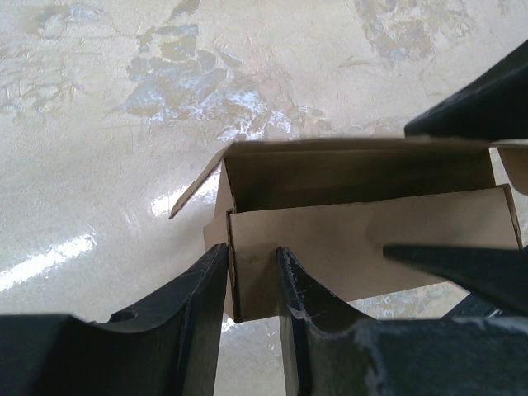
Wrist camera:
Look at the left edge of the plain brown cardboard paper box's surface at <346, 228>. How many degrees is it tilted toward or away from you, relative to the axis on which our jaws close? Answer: toward by 15 deg
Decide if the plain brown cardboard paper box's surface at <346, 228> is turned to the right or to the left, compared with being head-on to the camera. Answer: right
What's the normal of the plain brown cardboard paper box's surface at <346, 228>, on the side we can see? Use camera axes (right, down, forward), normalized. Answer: (0.25, -0.17, -0.95)
